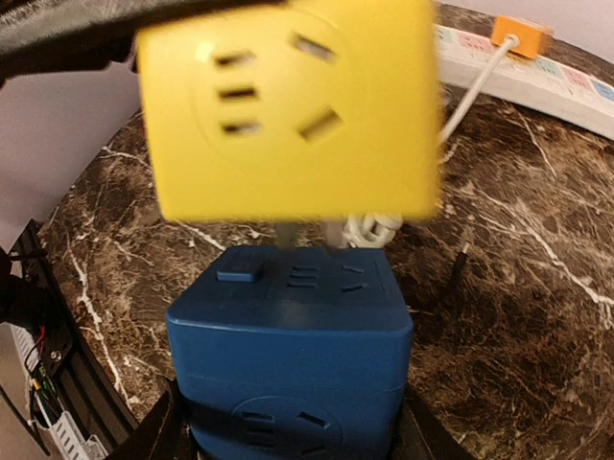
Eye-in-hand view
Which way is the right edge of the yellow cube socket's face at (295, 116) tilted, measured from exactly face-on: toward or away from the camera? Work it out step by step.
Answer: Normal (right, down, forward): [-0.13, 0.37, -0.92]
Result: toward the camera
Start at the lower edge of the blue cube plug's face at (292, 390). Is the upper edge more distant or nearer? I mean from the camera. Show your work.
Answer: Normal (right, down, forward): [-0.05, 0.22, -0.97]
Result: nearer
